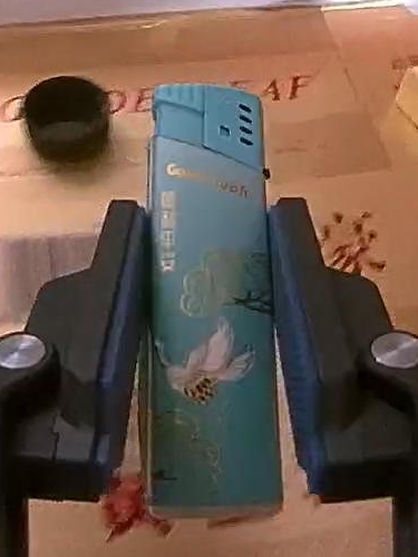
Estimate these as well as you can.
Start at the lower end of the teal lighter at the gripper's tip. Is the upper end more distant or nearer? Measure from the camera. more distant
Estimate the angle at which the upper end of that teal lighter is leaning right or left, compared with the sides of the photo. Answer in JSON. {"direction": "left", "degrees": 1}
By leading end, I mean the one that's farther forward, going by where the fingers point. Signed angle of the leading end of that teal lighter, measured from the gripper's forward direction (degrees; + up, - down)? 40
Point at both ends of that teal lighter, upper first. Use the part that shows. 205,84 and 214,517
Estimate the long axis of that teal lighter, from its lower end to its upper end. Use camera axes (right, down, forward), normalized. [-0.02, -0.96, 0.26]
